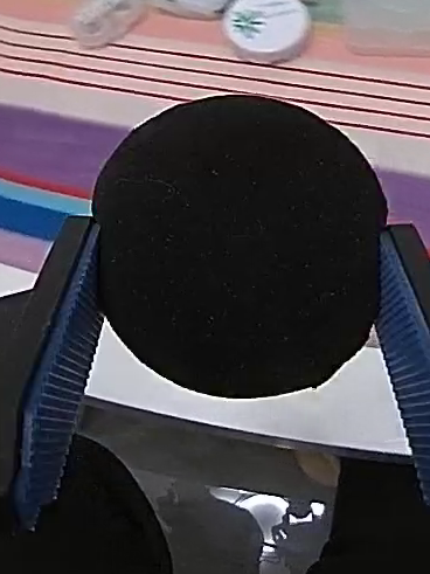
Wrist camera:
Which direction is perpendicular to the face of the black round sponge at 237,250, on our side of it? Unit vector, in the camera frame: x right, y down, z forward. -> x=-0.07, y=-0.08, z=-0.99
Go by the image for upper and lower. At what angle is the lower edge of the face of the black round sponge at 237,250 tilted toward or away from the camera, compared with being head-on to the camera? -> Toward by 7 degrees.
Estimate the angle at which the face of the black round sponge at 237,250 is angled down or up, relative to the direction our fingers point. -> Up by 38 degrees.
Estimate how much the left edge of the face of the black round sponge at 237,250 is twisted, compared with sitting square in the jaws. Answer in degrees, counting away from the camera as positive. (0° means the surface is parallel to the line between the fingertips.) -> 3
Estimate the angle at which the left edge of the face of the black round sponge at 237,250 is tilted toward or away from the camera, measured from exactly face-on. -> Away by 2 degrees.
